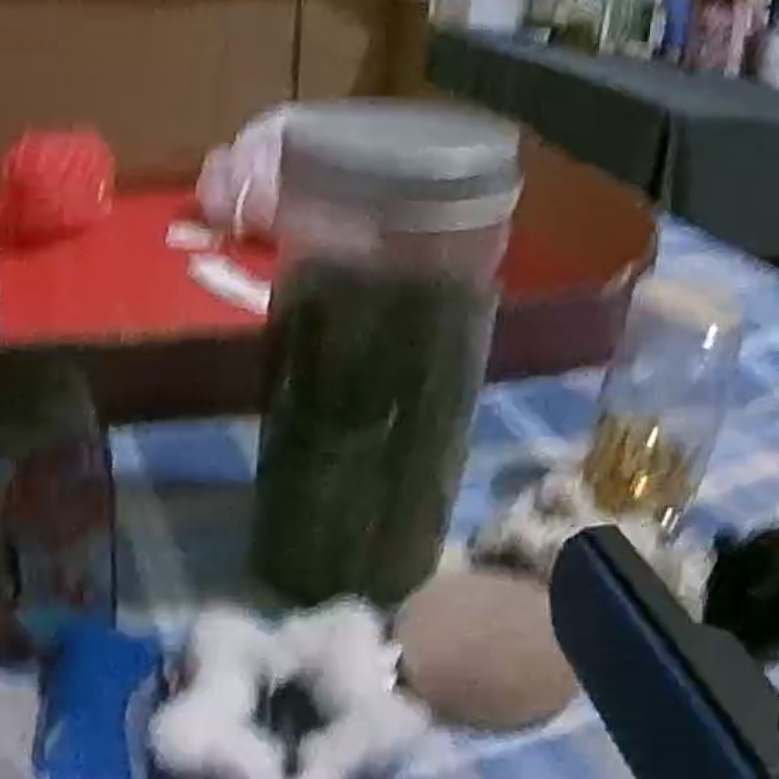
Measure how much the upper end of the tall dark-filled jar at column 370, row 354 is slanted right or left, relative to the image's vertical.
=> right by 7°
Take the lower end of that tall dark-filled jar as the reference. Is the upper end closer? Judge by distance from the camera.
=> yes
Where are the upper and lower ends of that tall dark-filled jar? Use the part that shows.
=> column 395, row 100 and column 333, row 607
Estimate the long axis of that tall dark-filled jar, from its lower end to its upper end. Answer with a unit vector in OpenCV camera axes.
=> x=0.12, y=-0.87, z=-0.47
